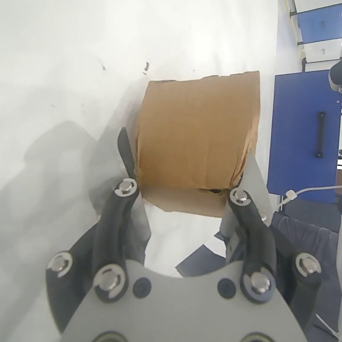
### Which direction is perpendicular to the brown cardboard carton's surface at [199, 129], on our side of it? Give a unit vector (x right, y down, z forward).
x=-0.24, y=-0.29, z=-0.93

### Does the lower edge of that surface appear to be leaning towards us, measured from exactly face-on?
yes

